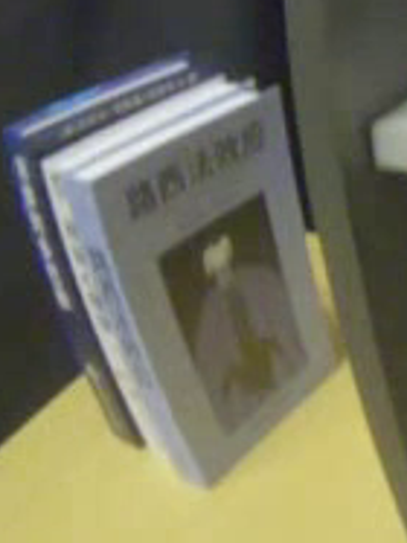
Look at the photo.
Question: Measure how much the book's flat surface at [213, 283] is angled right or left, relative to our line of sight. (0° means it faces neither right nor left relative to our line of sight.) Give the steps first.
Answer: Normal (right, down, forward): x=0.64, y=0.16, z=-0.75
Result: right by 41°

